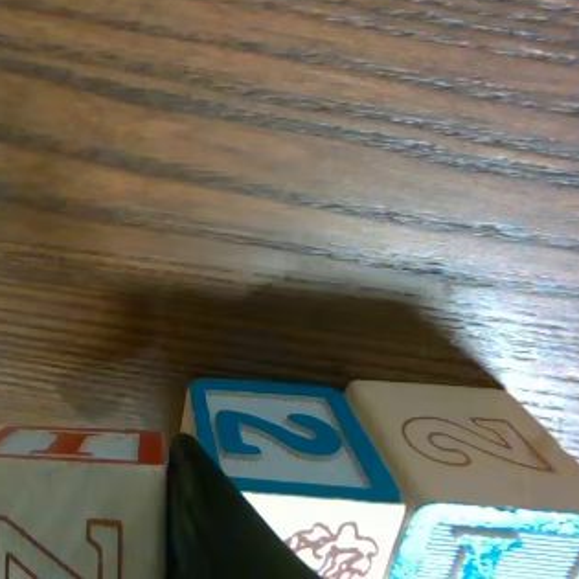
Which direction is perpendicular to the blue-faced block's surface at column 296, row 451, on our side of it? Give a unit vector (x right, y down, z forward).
x=0.18, y=-0.93, z=-0.33

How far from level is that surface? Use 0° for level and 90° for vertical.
85°.

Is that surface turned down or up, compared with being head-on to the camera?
Up.

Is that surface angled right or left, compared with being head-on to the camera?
Right.

